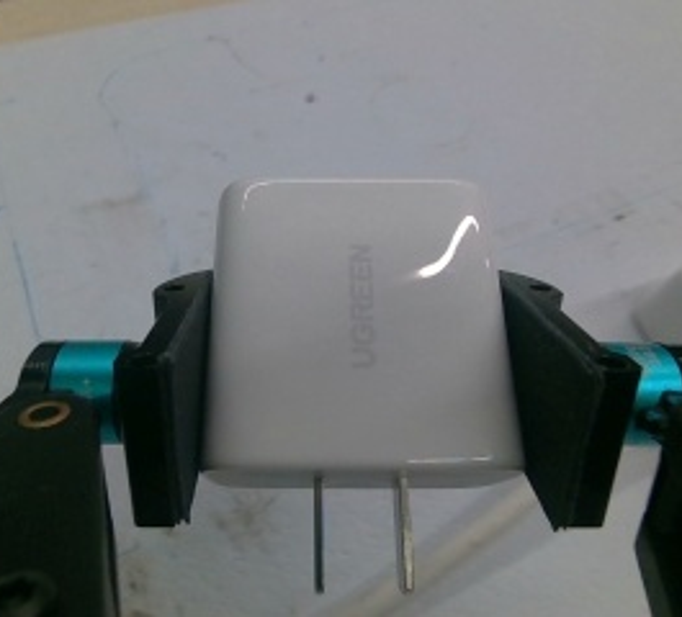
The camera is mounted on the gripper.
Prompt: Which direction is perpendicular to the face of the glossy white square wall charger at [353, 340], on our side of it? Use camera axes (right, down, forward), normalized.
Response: [0.06, -0.39, -0.92]

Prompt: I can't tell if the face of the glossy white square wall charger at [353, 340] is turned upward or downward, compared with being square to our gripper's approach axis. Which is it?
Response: upward

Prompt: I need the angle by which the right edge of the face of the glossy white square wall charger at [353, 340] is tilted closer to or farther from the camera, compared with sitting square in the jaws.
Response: 0 degrees

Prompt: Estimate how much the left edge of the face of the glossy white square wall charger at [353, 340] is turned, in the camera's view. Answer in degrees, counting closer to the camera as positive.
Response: 5

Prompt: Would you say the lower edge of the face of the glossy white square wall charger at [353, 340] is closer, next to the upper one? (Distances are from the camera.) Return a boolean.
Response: true

